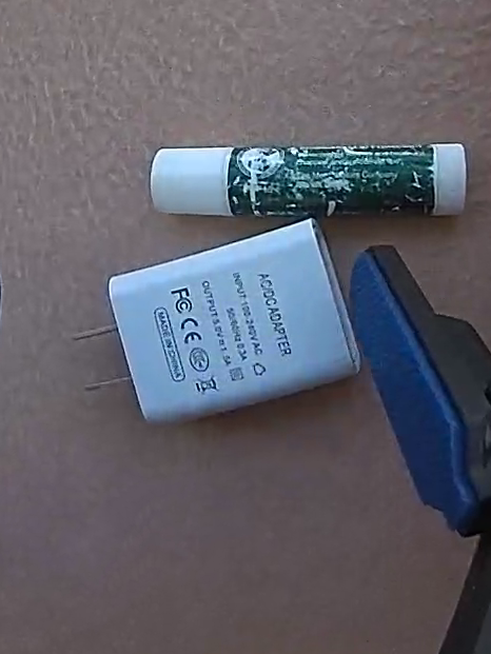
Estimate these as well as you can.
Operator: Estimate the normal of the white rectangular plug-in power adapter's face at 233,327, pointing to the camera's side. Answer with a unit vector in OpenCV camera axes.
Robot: (-0.20, 0.12, -0.97)
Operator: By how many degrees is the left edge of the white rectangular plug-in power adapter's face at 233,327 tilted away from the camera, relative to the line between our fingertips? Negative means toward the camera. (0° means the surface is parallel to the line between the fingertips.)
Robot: 18
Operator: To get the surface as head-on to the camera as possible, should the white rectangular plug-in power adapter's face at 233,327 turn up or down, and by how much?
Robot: Turn it 7° up.
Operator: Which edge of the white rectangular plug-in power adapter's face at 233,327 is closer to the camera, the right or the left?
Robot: Right.
